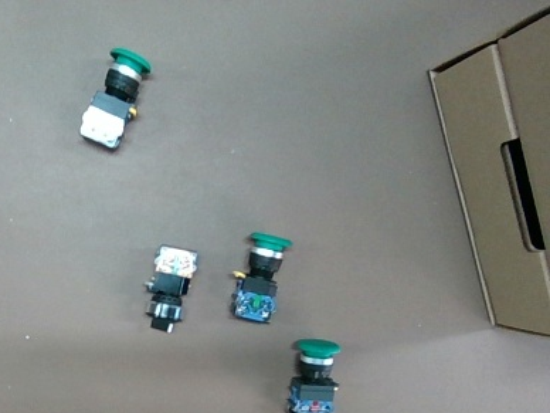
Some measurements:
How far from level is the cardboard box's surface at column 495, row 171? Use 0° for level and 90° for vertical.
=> 90°.
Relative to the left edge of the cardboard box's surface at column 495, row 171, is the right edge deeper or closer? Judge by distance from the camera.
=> Closer.
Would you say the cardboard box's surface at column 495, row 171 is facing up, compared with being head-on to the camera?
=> No.
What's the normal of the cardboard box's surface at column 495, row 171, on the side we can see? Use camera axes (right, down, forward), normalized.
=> (-0.92, 0.30, -0.26)
